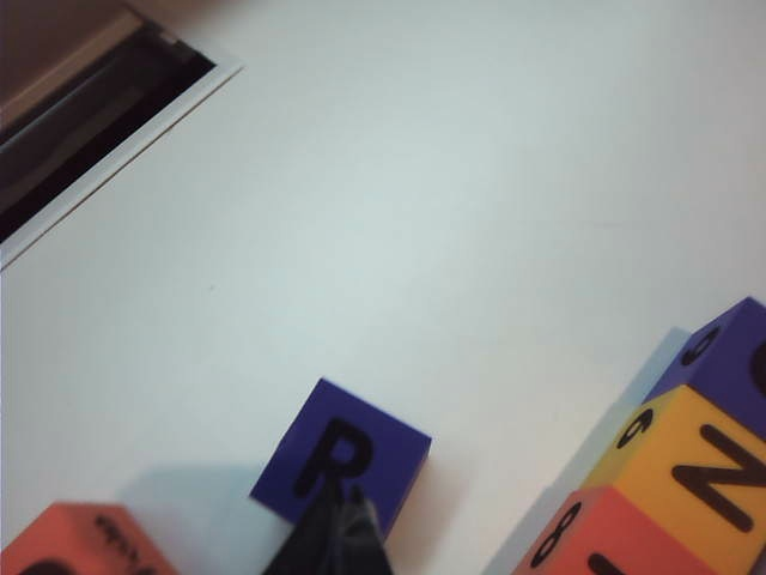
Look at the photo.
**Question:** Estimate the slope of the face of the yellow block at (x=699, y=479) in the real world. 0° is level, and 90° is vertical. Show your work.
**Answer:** Normal (right, down, forward): x=-0.04, y=-0.42, z=-0.91
Up: x=-0.04, y=-0.41, z=-0.91
Result: 1°

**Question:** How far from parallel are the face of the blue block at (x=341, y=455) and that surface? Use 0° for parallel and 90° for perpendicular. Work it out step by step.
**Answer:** Normal (right, down, forward): x=-0.05, y=-0.41, z=-0.91
Other normal: x=-0.04, y=-0.42, z=-0.91
Result: 1°

